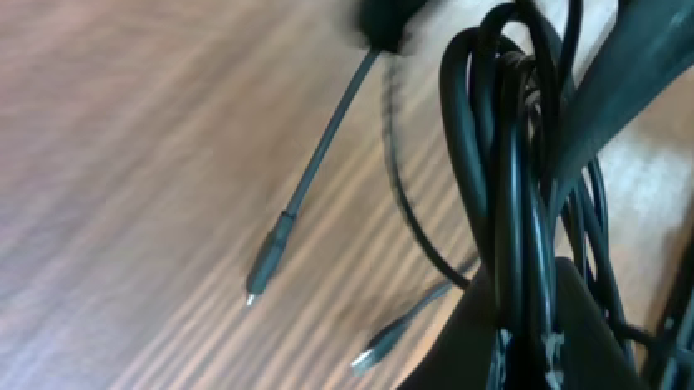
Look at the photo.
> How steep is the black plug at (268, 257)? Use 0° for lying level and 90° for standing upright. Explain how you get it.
Ends: upper (288, 212); lower (246, 305)
Axis, lower to upper (right, down, forward): (0.36, -0.93, 0.08)
Up: (0.20, -0.03, -0.98)
Result: 1°
